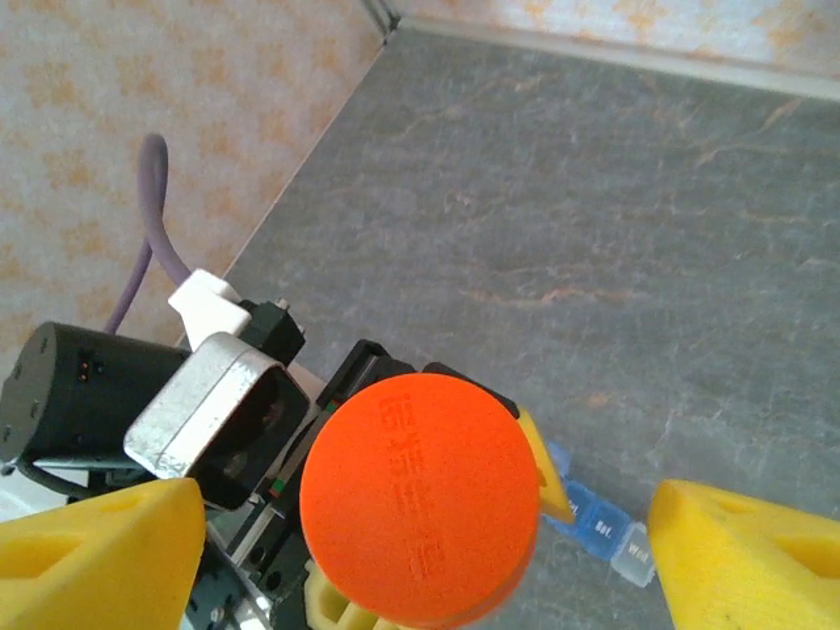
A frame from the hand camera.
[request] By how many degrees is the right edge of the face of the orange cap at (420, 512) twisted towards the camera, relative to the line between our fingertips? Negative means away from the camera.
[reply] 4
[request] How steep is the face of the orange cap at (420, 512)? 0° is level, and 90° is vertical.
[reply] 22°
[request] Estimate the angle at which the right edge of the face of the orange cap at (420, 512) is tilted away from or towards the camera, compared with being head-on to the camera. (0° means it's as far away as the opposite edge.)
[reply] towards by 5°
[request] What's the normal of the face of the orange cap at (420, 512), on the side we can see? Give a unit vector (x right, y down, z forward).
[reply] [-0.09, -0.43, -0.90]
